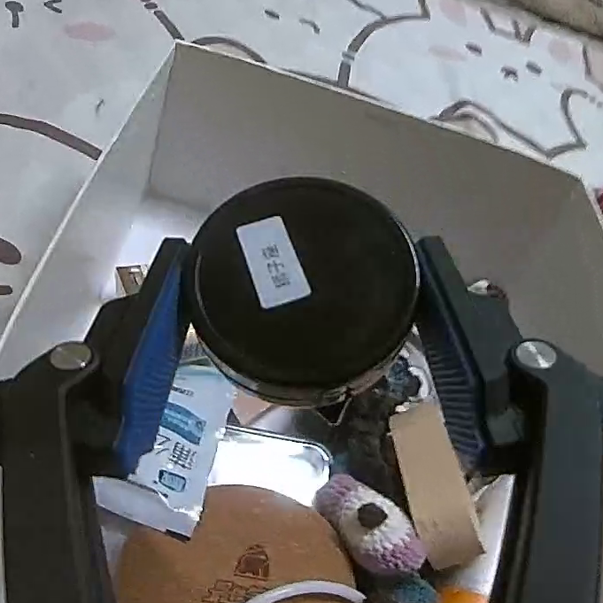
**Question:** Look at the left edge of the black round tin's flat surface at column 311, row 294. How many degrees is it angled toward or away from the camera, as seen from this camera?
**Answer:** 3° away

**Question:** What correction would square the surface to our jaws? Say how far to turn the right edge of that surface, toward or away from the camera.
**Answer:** Turn it 4° away from the camera

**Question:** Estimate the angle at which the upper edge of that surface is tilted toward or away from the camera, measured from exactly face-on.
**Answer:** 22° away

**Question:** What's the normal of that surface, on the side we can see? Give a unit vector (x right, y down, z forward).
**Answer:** [-0.06, -0.36, -0.93]

